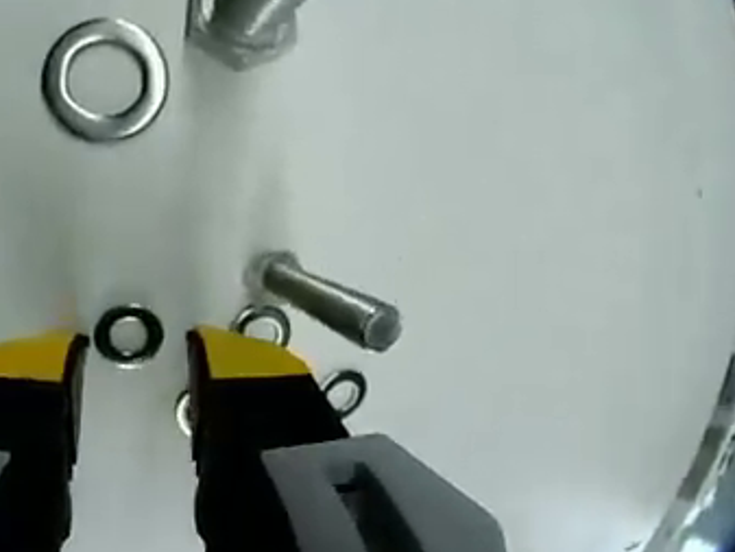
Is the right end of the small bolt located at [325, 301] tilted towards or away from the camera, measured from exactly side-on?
towards
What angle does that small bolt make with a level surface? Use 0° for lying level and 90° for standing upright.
89°
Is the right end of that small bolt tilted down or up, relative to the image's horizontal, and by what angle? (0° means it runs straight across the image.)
down by 28°
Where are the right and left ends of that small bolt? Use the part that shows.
[397, 339] and [252, 261]
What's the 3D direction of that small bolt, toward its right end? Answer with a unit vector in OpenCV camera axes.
x=0.53, y=0.19, z=-0.83
